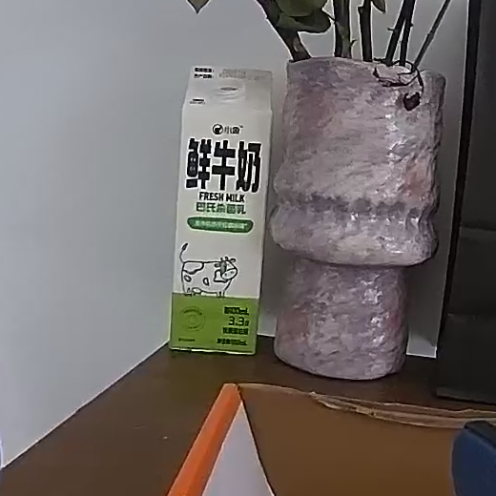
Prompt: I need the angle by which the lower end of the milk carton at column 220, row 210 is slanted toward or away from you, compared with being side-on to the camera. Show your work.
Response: Ends: lower column 212, row 352; upper column 228, row 68
Axis, upper to lower (right, down, forward): [-0.06, 0.99, 0.14]
Result: Away from me by 6°.

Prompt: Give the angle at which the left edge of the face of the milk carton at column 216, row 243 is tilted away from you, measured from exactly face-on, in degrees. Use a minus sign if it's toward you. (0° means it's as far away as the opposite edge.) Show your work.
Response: Normal (right, down, forward): [-0.02, 0.15, -0.99]
Result: 4

